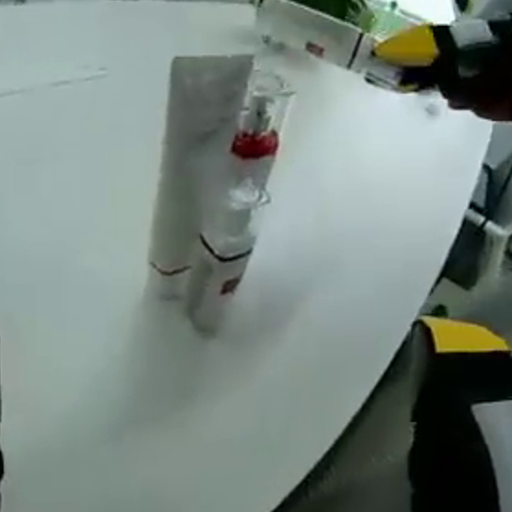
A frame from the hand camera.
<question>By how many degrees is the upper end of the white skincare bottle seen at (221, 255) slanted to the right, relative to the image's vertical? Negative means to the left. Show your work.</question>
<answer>Ends: upper (242, 178); lower (198, 332)
Result: 16</answer>
